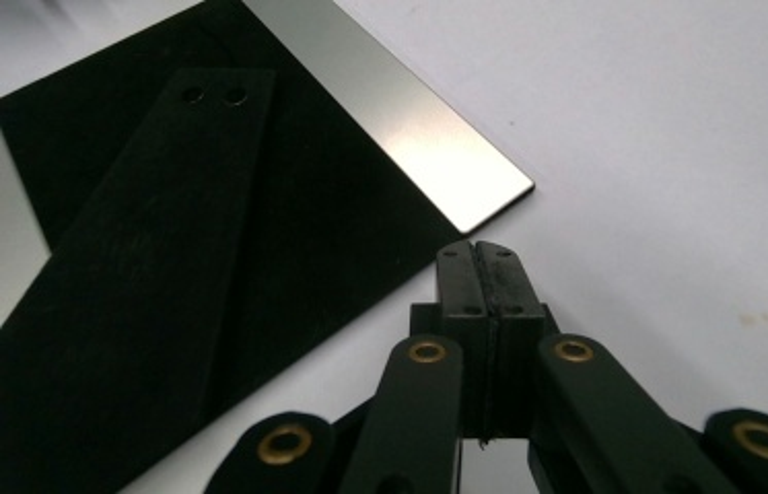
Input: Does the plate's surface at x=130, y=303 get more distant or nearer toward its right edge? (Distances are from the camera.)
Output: Nearer
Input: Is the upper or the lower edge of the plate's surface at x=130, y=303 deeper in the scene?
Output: Upper
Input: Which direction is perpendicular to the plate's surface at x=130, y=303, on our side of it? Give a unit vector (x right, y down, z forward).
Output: x=-0.13, y=-0.42, z=-0.90
